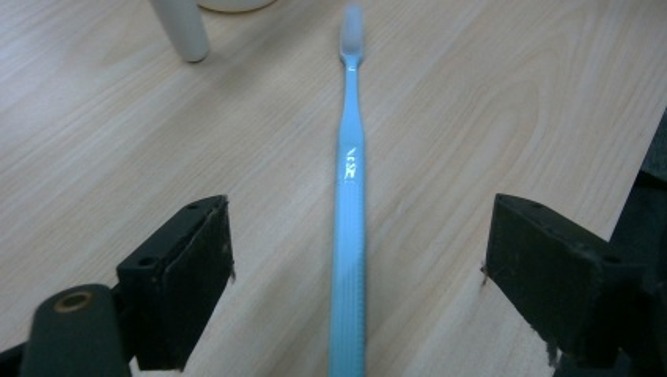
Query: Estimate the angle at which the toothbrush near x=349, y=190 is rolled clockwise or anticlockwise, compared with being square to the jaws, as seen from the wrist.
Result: 3 deg clockwise.
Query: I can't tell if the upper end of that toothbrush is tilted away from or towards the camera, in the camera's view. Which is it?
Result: Away from the camera.
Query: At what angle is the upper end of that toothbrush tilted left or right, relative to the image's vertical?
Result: 1 deg right.
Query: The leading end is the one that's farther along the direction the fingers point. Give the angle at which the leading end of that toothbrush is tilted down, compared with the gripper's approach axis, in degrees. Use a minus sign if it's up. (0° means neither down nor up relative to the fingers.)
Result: -47
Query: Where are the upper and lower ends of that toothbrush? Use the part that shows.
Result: x=352, y=3 and x=346, y=376
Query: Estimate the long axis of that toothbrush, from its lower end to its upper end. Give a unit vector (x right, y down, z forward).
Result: [0.04, -0.90, 0.43]
